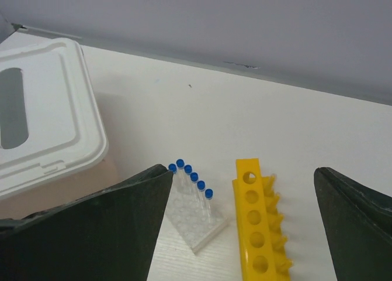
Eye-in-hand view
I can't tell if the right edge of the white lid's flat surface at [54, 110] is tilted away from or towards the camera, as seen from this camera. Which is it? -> Towards the camera
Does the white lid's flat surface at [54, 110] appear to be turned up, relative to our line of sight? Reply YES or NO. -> YES
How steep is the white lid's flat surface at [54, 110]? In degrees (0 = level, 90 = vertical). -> 2°
